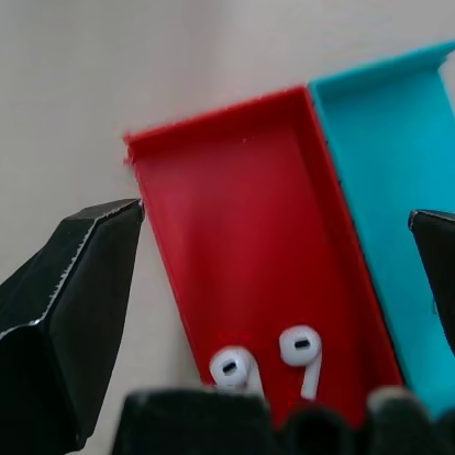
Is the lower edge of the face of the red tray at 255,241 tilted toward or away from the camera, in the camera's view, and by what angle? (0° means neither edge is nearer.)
away by 3 degrees
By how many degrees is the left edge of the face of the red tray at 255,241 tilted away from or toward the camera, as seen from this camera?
toward by 7 degrees
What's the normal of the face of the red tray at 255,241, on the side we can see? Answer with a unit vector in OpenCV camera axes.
x=0.06, y=0.02, z=-1.00
